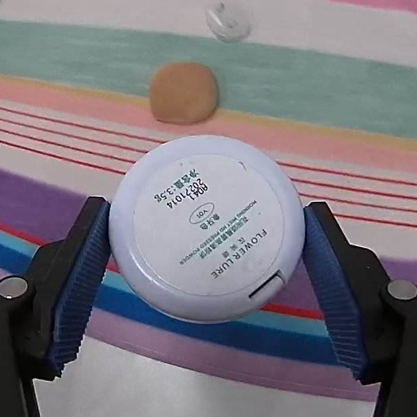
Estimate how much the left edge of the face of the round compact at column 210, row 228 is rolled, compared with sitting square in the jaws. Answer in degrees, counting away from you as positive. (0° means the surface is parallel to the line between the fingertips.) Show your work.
Normal (right, down, forward): x=0.02, y=-0.30, z=-0.95
Line between the fingertips: x=1.00, y=0.00, z=0.02
Result: 0
